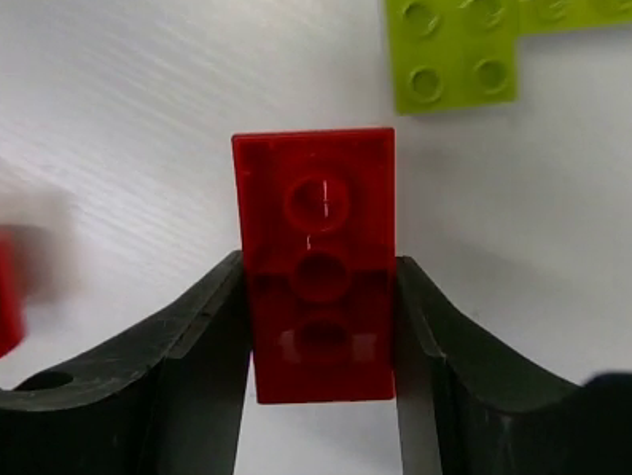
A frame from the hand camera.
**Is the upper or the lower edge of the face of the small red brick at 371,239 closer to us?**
the upper edge

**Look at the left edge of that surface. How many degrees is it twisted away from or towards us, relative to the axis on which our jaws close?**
4° towards us

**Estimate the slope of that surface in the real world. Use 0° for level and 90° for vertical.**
4°

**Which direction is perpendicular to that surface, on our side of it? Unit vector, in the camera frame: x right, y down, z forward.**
[0.02, 0.30, -0.95]

